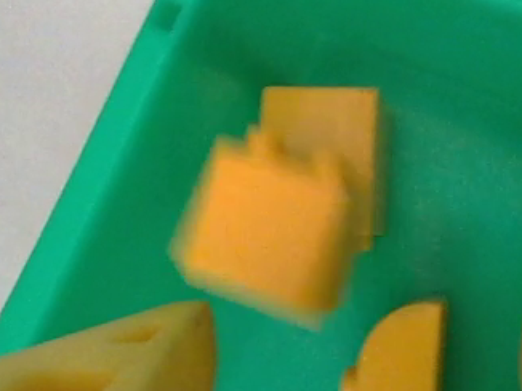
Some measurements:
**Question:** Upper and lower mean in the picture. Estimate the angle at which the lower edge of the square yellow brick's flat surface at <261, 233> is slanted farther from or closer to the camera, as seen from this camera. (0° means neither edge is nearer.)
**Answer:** farther by 3°

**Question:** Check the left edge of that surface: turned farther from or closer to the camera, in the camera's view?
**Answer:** farther

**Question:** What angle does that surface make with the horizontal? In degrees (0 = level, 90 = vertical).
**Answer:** 6°

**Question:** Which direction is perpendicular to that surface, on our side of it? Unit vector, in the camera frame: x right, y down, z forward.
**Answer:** [-0.27, -0.01, -0.96]

